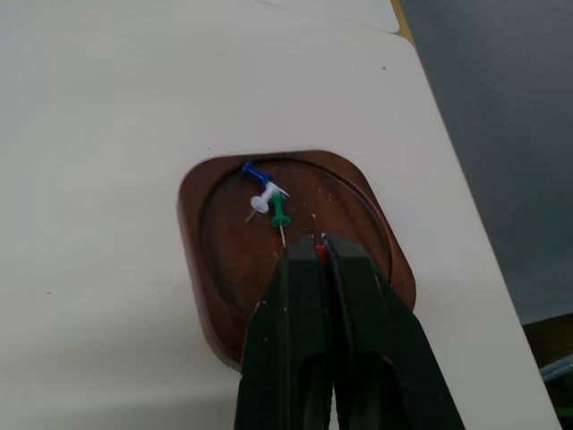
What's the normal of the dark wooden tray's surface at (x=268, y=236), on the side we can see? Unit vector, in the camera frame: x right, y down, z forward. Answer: (0.31, -0.49, -0.82)
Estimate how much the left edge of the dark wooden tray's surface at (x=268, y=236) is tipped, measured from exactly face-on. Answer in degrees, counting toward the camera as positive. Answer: 17
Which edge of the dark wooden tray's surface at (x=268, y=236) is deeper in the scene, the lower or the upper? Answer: upper
